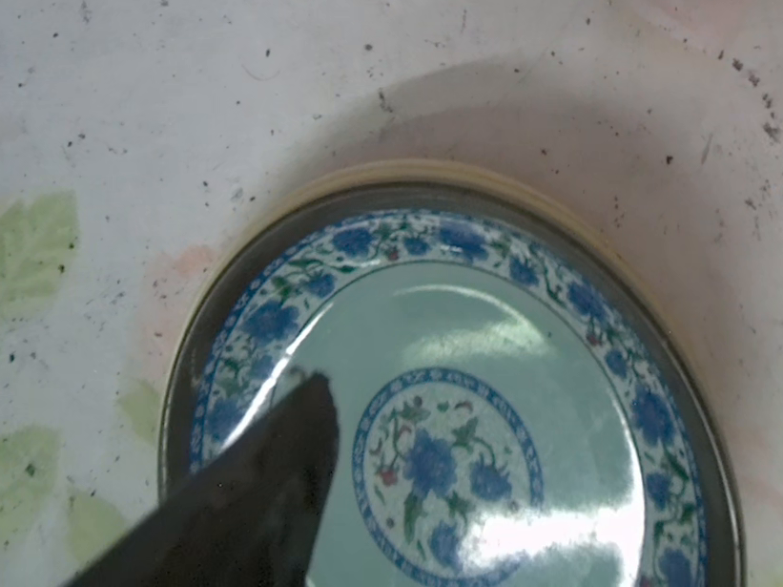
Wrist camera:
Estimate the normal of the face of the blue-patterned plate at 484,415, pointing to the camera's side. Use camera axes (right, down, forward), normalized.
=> (-0.54, 0.34, -0.77)
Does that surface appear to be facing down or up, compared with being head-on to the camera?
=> down
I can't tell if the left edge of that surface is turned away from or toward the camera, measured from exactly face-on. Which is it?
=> away from the camera
